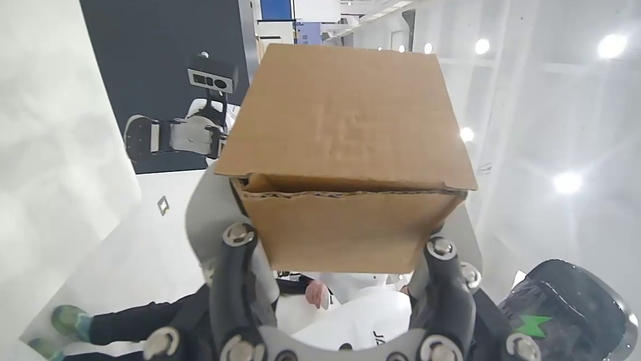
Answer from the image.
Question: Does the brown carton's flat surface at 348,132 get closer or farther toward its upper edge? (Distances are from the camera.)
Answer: Farther

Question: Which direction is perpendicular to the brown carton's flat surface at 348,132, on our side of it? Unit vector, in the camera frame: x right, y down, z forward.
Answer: (-0.03, -0.56, -0.83)

